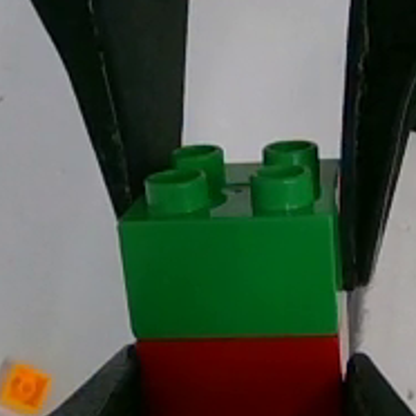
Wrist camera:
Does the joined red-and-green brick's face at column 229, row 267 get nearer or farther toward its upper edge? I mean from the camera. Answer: nearer
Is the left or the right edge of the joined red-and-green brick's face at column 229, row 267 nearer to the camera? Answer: right
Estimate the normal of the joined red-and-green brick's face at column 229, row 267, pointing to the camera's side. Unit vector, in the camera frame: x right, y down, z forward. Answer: (-0.17, 0.27, -0.95)
